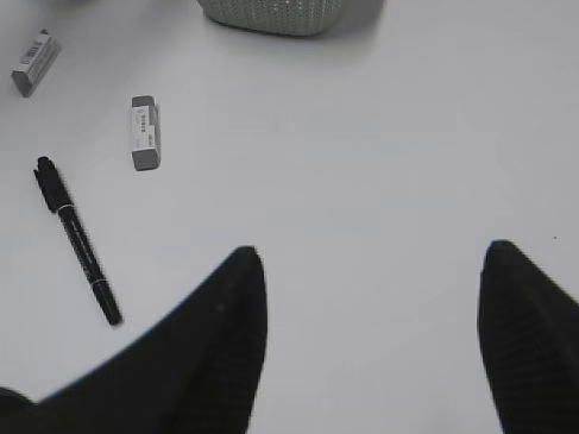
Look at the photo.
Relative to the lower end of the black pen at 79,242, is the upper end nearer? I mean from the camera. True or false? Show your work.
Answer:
Ends: upper 39,158; lower 118,324
Axis, lower to upper (right, down, forward): x=-0.51, y=-0.70, z=0.50
Result: false
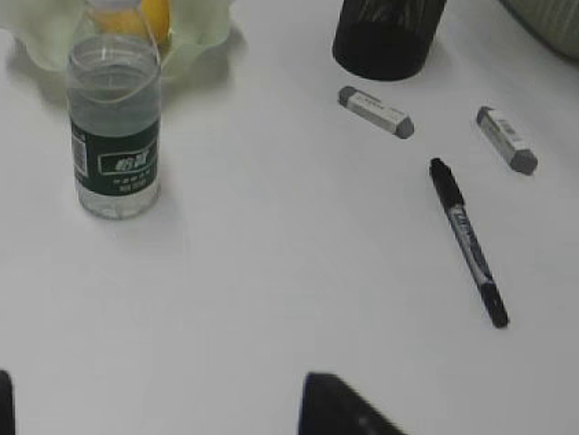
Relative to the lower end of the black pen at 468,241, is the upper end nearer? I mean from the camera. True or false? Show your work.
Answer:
Ends: upper 434,158; lower 503,327
Axis, lower to upper (right, down, forward): x=-0.15, y=-0.75, z=0.64
Result: false
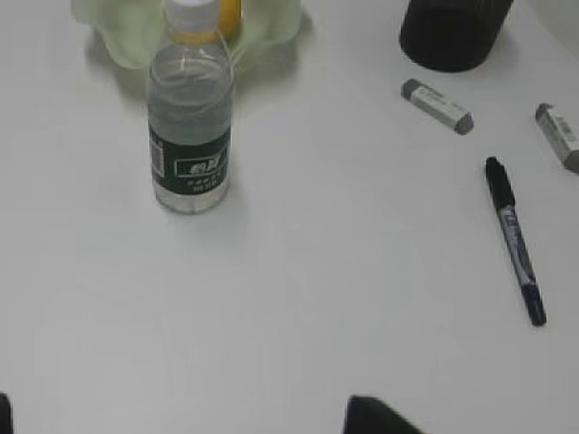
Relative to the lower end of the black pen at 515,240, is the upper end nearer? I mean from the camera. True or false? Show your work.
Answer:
Ends: upper 490,157; lower 540,325
Axis, lower to upper (right, down, forward): x=-0.07, y=-0.81, z=0.58
Result: false
